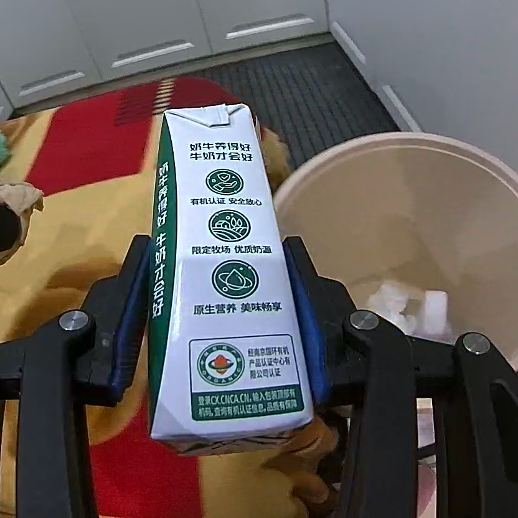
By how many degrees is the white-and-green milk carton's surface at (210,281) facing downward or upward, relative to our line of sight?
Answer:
up by 30 degrees
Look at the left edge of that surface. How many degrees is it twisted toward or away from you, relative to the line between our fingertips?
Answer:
toward by 3 degrees
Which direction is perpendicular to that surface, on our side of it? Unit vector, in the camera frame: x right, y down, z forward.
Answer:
x=0.15, y=-0.55, z=-0.82
